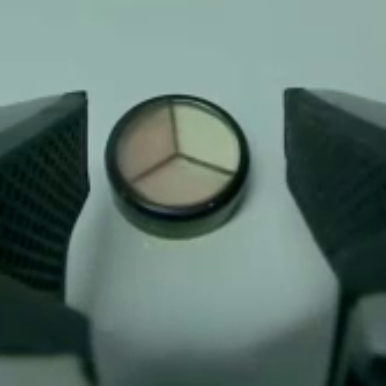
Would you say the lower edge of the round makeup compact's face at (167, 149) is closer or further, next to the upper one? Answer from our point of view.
closer
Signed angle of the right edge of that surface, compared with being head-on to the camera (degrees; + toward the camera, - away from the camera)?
-2
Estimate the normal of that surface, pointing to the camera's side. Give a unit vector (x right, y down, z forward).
x=0.09, y=-0.16, z=-0.98
